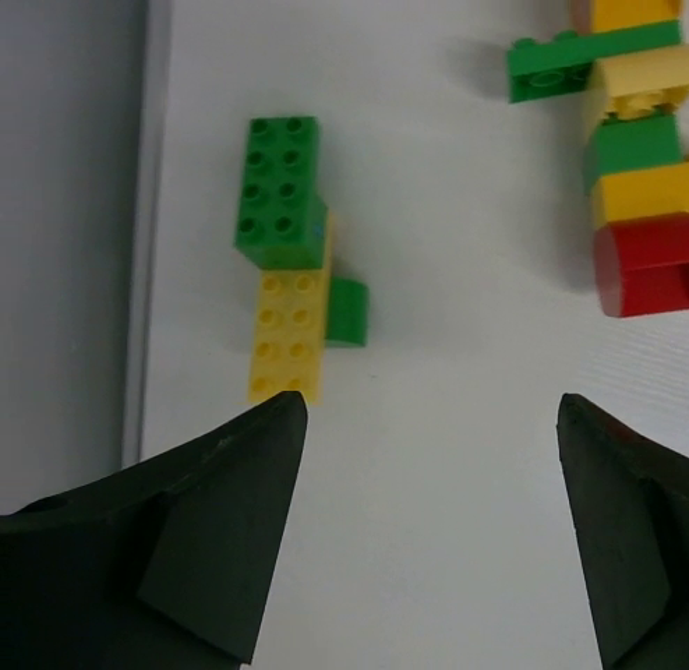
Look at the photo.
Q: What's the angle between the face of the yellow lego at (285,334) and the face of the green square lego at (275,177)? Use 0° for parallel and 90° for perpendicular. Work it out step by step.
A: Normal (right, down, forward): x=-0.20, y=-0.27, z=-0.94
Other normal: x=-0.26, y=-0.23, z=-0.94
Result: 4°
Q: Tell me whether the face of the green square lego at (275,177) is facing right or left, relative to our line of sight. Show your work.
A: Normal (right, down, forward): x=-0.26, y=-0.23, z=-0.94
Result: left
